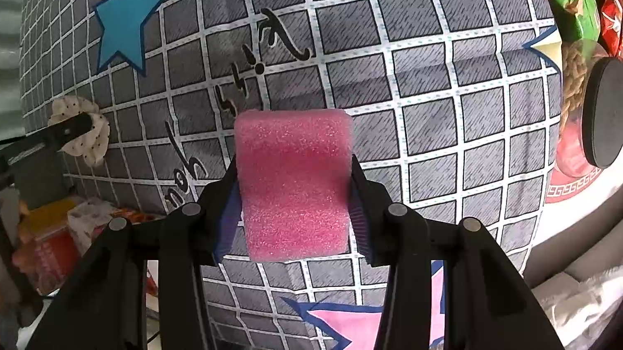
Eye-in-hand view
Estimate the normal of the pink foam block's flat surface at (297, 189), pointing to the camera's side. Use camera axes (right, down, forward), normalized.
x=0.12, y=0.31, z=-0.94
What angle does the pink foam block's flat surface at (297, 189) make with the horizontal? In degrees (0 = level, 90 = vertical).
17°
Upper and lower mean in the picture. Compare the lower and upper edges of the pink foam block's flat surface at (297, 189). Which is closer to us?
upper
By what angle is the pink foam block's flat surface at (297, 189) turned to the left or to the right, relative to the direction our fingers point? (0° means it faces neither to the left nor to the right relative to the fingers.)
right by 3°
